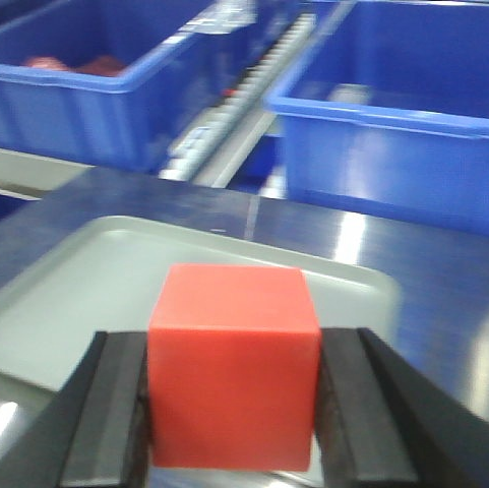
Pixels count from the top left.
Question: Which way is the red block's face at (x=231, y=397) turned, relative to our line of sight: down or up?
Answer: down

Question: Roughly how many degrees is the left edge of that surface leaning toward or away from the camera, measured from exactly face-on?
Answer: 3 degrees toward

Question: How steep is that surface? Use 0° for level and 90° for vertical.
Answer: 76 degrees

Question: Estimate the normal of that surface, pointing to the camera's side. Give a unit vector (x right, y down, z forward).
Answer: x=0.06, y=0.37, z=-0.93

